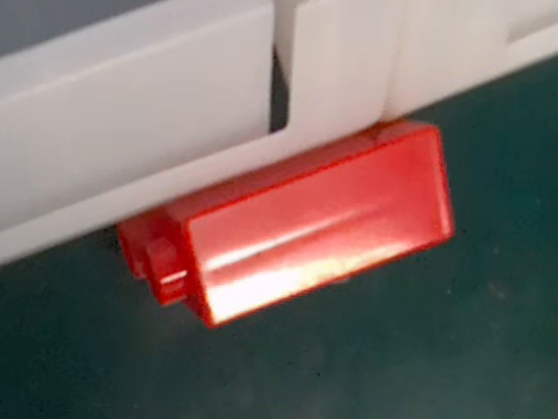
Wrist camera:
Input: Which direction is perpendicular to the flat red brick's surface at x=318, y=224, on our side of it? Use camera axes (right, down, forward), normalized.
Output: (0.35, 0.22, -0.91)
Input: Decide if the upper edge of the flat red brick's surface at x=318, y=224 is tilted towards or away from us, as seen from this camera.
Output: towards us
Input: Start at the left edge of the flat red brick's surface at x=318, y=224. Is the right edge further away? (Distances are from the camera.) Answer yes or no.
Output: yes
